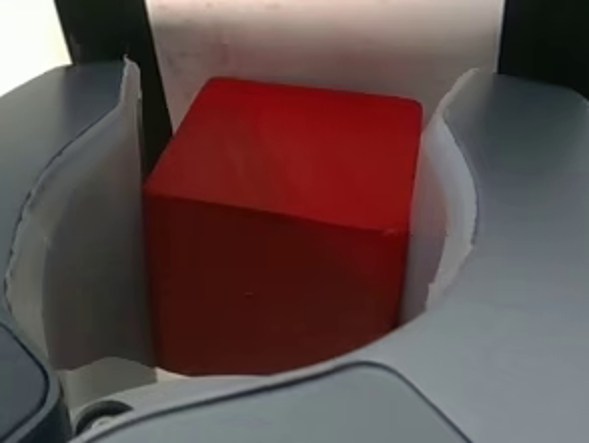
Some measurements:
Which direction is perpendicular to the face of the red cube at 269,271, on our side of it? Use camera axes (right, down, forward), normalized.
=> [-0.14, 0.50, -0.85]
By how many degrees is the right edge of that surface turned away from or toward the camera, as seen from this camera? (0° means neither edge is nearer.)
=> 12 degrees toward the camera
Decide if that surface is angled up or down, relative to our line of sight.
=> down
